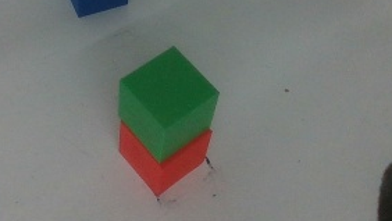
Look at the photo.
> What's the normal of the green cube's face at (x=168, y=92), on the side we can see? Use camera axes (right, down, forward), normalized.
[0.09, -0.46, -0.88]
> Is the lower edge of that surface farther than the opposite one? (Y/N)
N
